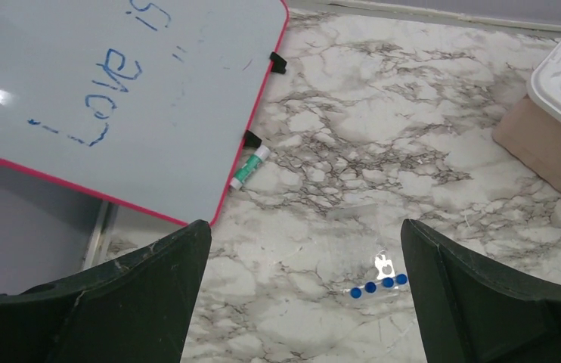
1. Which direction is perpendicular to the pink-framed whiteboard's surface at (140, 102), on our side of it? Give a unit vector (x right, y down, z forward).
[0.67, -0.02, -0.75]
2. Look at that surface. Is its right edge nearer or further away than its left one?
further away
